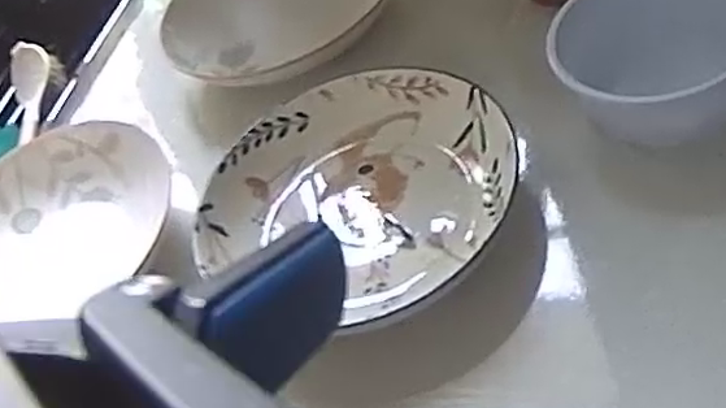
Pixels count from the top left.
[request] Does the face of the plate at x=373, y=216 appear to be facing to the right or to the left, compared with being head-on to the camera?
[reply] left
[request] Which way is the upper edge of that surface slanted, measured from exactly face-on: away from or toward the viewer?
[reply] away
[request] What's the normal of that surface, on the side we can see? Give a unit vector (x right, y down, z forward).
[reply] (-0.34, -0.65, -0.68)
